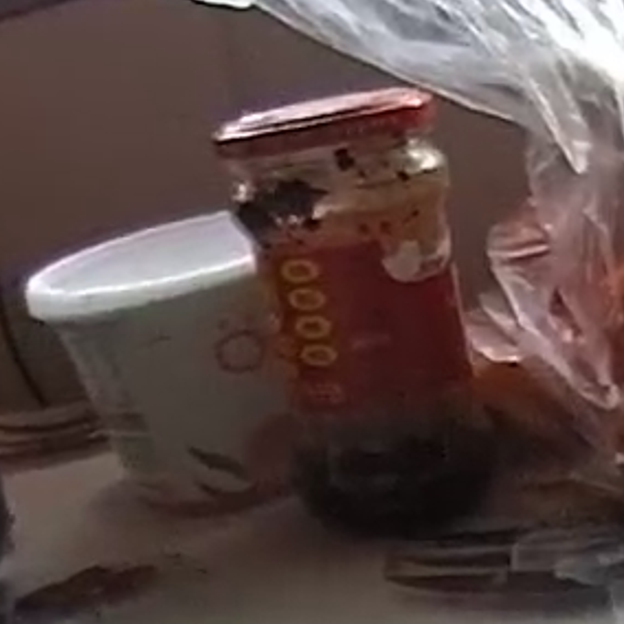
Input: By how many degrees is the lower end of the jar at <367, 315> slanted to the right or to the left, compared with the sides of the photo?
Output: 10 deg right
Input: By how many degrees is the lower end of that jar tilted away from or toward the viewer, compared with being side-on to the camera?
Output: 15 deg away
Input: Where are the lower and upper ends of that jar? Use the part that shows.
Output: <406, 534> and <327, 98>
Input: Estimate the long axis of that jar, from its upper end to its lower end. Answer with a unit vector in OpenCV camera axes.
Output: x=0.18, y=0.95, z=0.25
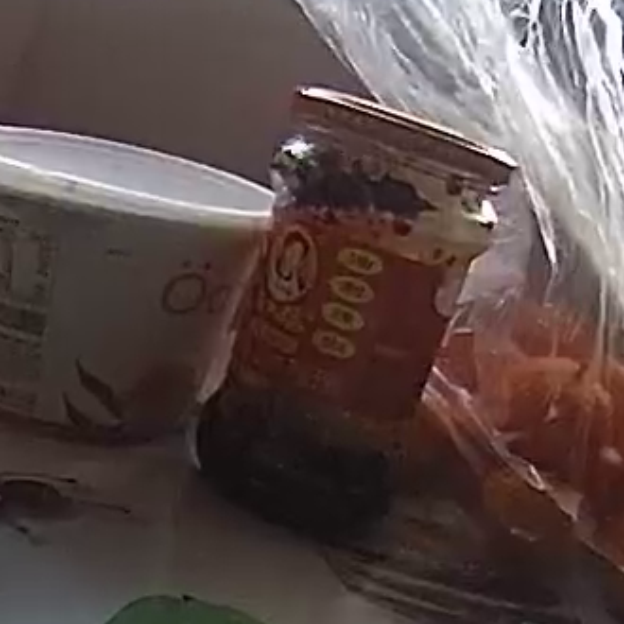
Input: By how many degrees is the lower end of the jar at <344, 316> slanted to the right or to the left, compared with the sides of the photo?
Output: 17 deg left
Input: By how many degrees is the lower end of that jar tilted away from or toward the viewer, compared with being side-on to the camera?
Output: 13 deg away
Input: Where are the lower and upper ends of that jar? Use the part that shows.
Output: <279, 523> and <405, 113>
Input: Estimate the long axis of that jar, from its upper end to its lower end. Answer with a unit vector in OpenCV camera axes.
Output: x=-0.28, y=0.93, z=0.22
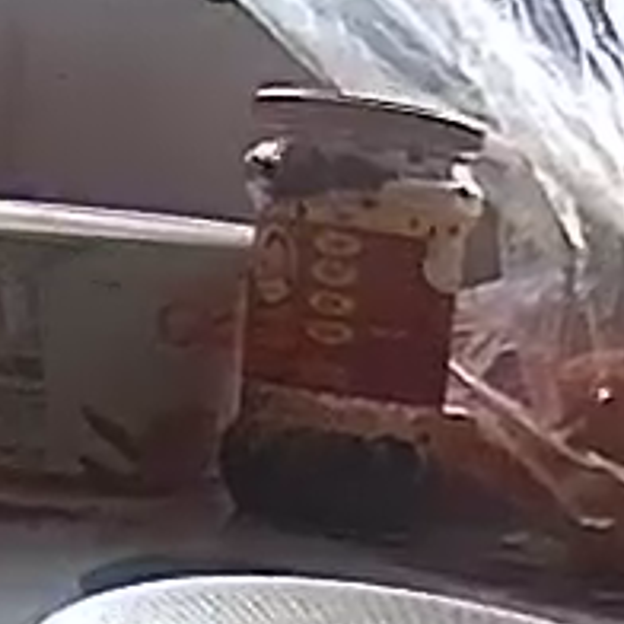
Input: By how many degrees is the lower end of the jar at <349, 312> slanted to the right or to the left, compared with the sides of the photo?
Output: 8 deg left
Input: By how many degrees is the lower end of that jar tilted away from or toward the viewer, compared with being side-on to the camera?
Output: 4 deg away
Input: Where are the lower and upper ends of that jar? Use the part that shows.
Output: <317, 530> and <378, 97>
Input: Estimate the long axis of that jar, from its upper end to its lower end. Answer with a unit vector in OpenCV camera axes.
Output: x=-0.15, y=0.99, z=0.07
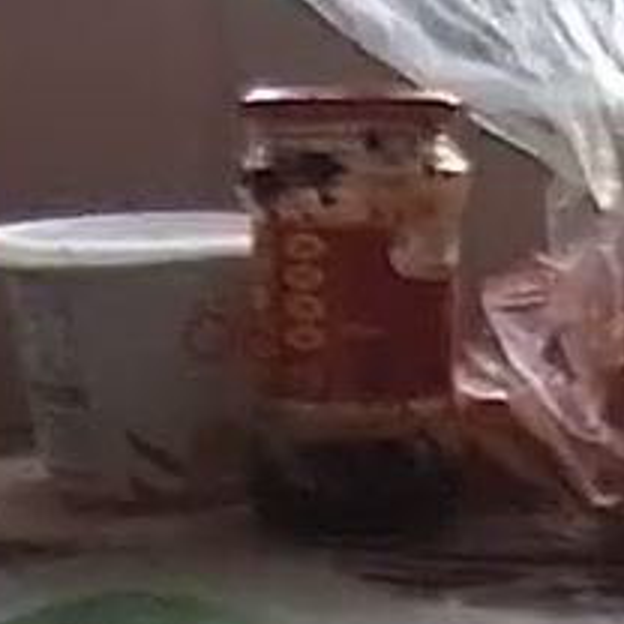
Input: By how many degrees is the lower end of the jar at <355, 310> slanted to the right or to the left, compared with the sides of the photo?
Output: 0 deg
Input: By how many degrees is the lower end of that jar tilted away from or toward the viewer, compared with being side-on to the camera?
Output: 8 deg away
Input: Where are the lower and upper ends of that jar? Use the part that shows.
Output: <357, 535> and <353, 86>
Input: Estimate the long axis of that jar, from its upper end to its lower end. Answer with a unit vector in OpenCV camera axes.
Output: x=0.01, y=0.99, z=0.14
